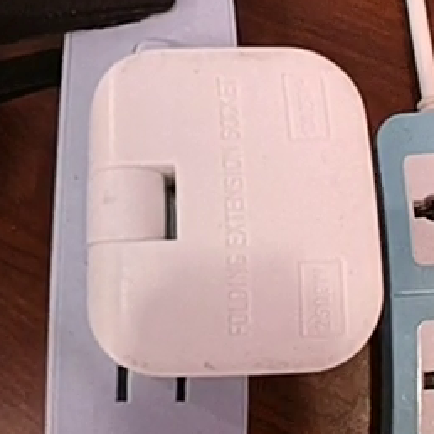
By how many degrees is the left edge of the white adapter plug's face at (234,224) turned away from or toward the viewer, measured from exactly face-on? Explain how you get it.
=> Normal (right, down, forward): [0.03, -0.22, -0.98]
Result: Toward the viewer by 4°.
